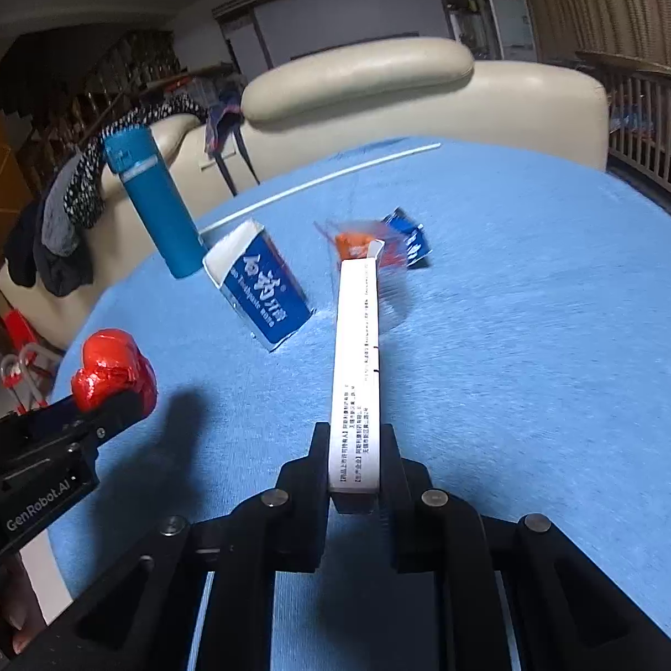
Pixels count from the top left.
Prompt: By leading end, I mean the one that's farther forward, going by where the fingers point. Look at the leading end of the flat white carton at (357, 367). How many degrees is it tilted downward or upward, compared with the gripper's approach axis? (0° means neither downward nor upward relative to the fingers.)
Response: 39 degrees up.

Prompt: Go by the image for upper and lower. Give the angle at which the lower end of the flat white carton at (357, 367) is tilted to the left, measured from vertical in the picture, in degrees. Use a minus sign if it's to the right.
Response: 2

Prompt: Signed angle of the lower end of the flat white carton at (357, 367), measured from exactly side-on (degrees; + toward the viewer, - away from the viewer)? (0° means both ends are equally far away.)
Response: 37

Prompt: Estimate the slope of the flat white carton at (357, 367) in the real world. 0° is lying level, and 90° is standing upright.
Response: 8 degrees.

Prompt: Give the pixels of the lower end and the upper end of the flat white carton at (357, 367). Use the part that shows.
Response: (352, 494) and (360, 240)

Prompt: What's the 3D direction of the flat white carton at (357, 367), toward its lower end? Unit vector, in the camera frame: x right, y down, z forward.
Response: (-0.06, 0.80, -0.60)

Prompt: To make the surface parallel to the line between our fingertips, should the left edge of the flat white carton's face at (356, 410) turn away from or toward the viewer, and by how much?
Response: Turn it 2 degrees toward the viewer.

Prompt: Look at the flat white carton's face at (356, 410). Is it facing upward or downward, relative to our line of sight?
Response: Up.

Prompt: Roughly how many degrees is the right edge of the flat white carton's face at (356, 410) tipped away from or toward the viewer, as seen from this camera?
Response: 1 degree toward.

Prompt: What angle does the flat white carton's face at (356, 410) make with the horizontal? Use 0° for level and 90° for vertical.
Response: 16 degrees.

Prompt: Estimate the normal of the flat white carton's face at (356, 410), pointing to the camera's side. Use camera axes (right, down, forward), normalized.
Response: (-0.06, -0.59, -0.81)

